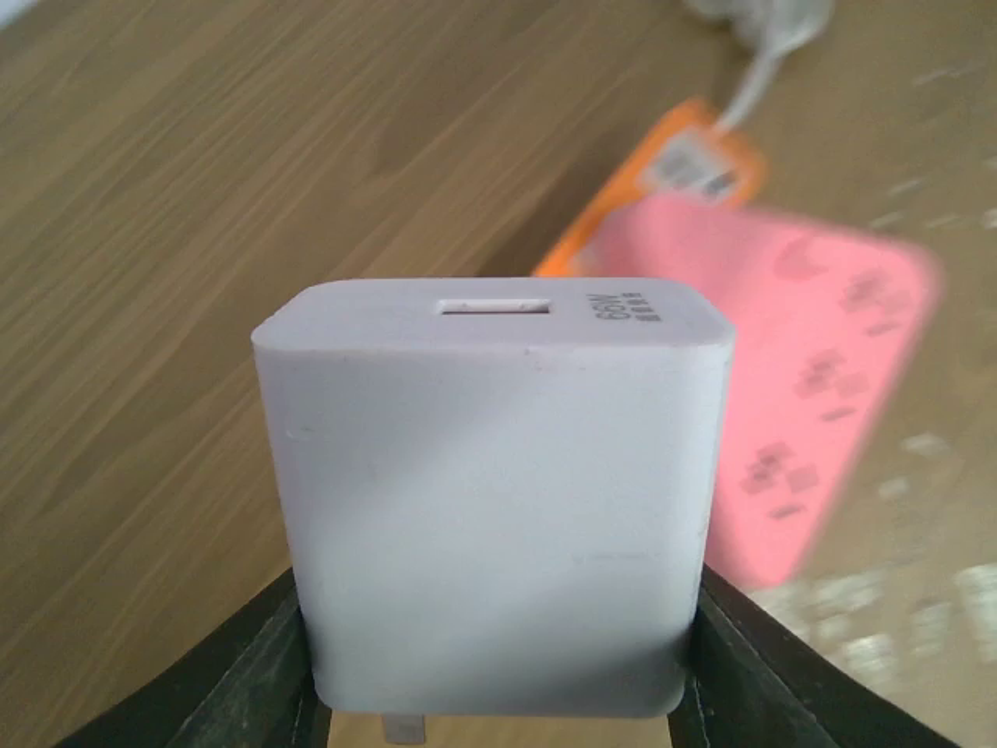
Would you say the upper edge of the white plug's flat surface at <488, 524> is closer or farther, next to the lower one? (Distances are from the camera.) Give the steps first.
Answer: Normal (right, down, forward): [-0.03, 0.34, -0.94]
Result: Closer.
